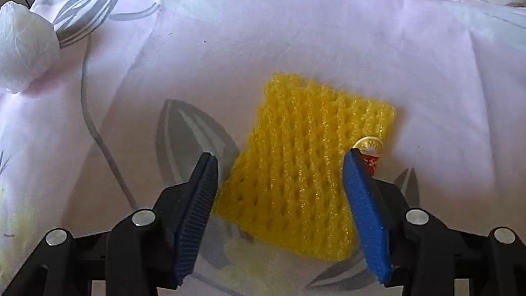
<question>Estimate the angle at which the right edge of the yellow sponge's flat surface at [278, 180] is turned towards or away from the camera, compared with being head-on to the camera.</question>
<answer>6° towards the camera</answer>
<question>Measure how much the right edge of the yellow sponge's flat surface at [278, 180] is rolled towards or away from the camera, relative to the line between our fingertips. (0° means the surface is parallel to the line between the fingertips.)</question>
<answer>5° towards the camera</answer>
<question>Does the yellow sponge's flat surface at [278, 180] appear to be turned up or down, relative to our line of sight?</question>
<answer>Up</answer>
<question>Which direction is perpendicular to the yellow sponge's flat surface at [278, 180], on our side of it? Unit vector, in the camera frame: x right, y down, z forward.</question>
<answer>(-0.14, -0.36, -0.92)</answer>
